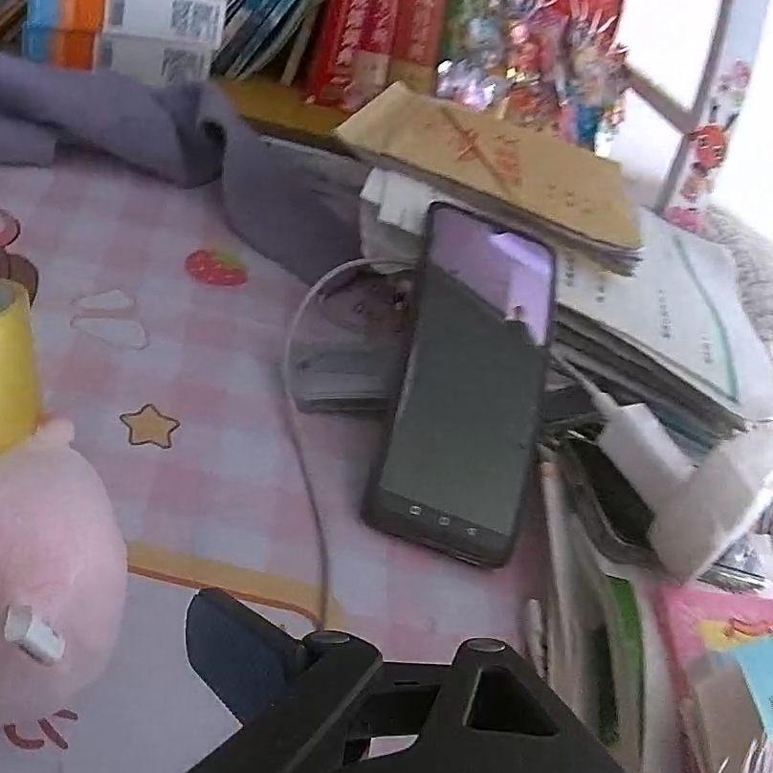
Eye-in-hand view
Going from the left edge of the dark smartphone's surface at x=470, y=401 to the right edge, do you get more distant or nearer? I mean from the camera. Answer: more distant
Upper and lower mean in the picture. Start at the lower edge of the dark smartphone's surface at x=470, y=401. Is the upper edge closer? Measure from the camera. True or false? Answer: false
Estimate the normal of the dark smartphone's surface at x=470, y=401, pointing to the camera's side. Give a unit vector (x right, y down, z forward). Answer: [0.25, -0.30, -0.92]
